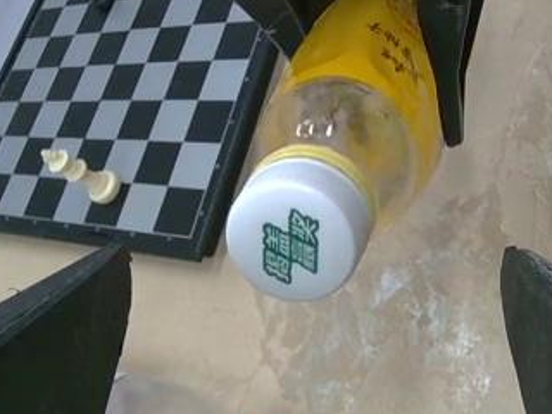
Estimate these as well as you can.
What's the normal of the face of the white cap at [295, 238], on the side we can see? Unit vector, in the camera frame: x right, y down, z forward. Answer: x=-0.29, y=0.44, z=-0.85
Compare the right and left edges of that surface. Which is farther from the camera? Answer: left
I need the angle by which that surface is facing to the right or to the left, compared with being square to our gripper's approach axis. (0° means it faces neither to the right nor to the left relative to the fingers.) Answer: left by 13 deg
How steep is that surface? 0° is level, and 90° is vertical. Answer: 50 deg
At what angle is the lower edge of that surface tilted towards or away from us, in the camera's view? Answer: away by 30 deg
